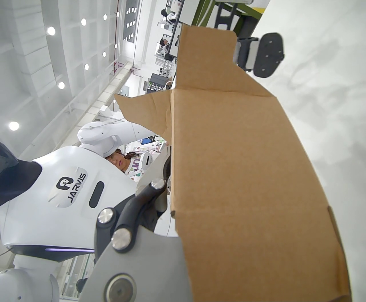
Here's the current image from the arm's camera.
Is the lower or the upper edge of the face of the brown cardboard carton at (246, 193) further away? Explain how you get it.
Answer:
Normal (right, down, forward): [0.09, -0.48, -0.87]
Result: The upper edge.
